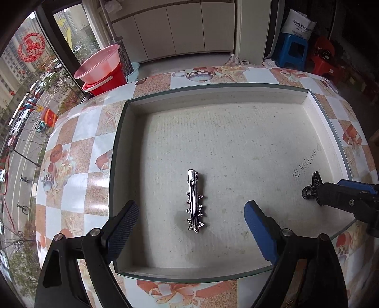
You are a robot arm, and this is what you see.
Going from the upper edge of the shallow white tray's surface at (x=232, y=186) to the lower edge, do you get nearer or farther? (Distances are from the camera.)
nearer
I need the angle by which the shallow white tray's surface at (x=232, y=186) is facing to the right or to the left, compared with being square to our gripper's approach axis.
9 degrees left
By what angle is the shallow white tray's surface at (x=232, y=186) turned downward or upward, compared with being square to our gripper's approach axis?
38 degrees up
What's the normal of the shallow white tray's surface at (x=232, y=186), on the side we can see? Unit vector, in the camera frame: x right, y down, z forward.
(-0.12, -0.43, -0.90)
